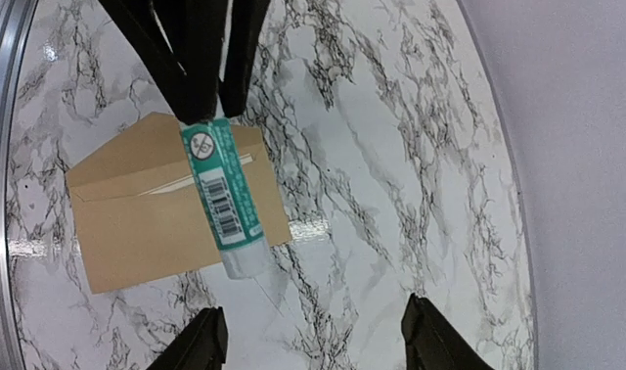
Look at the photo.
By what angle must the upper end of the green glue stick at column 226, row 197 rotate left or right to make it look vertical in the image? turn it right by 17°
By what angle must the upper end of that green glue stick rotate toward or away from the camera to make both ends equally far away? turn it away from the camera by 7°
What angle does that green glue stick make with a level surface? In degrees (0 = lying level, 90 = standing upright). 13°
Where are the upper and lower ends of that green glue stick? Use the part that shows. column 203, row 117 and column 252, row 276
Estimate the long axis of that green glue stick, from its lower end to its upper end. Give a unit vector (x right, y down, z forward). (-0.27, -0.95, -0.15)
